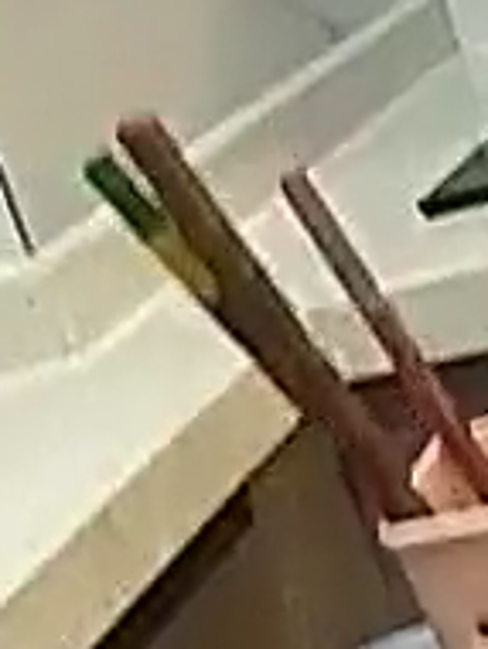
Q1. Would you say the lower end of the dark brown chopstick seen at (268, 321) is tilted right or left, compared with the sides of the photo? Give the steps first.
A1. Ends: lower (414, 523); upper (123, 119)
Result: right

